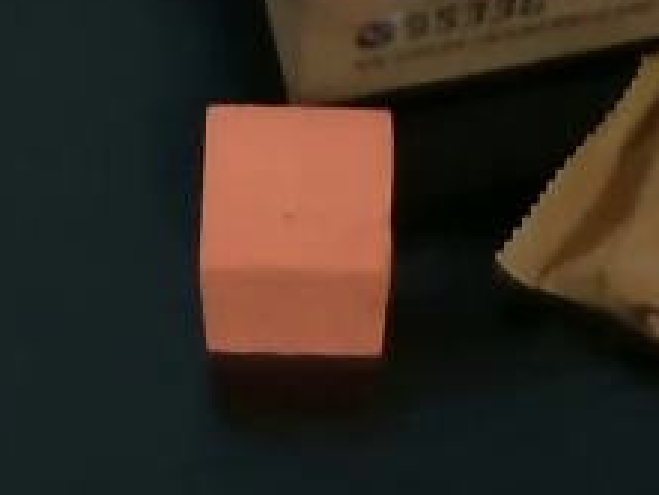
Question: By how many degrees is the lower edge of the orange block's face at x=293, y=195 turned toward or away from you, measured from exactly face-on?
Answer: toward by 31 degrees

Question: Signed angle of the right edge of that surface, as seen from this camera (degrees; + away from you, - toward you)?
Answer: -1

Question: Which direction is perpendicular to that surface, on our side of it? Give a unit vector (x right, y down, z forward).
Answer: [0.01, -0.49, -0.87]

